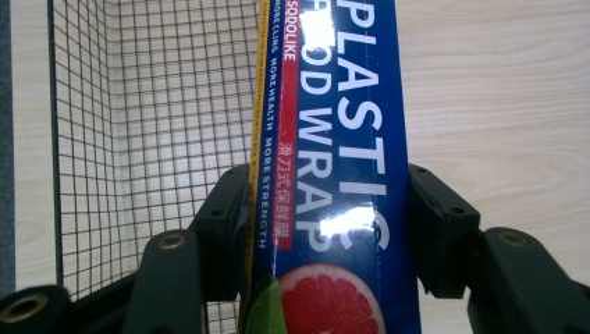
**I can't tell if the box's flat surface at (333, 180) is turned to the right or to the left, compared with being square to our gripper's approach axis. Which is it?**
to the right

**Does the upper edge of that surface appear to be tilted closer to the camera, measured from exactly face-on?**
no

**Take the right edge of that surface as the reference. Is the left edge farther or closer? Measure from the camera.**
closer

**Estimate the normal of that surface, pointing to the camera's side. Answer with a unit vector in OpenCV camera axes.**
(0.15, -0.30, -0.94)

